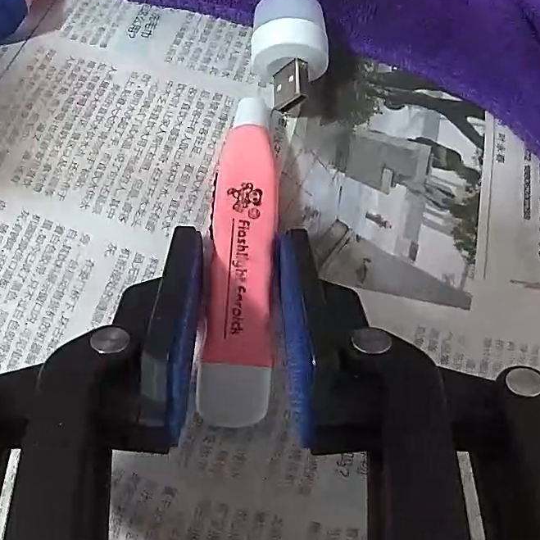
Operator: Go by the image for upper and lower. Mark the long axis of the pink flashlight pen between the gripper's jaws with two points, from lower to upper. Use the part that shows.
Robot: (231,428) and (253,97)
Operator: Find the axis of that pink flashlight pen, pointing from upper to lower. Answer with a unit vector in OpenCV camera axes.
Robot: [-0.04, 0.96, -0.26]
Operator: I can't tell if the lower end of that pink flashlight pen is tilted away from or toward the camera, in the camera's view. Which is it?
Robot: toward
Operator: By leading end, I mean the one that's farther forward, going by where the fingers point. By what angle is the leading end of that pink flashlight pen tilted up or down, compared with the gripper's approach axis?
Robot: 43 deg up
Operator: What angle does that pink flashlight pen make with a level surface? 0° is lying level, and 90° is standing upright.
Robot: 2 deg
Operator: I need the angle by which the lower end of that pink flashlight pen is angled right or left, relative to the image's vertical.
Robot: 4 deg left
